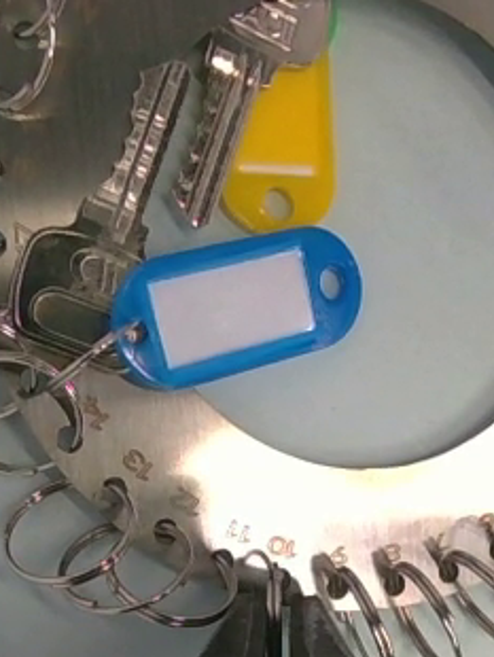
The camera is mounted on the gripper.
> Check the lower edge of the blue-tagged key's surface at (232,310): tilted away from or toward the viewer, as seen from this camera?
Toward.
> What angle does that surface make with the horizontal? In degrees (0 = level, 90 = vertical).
1 degree.
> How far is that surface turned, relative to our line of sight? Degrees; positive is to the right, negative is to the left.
12
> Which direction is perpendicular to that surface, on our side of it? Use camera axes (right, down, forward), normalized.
(0.21, -0.20, -0.96)
